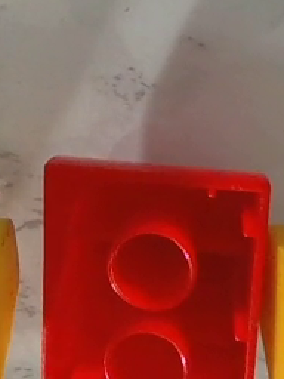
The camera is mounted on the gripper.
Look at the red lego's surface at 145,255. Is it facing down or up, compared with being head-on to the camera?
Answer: Down
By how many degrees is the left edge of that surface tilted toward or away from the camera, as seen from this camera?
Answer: Away by 7°
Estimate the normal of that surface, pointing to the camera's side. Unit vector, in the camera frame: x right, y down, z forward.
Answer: x=-0.11, y=0.40, z=-0.91
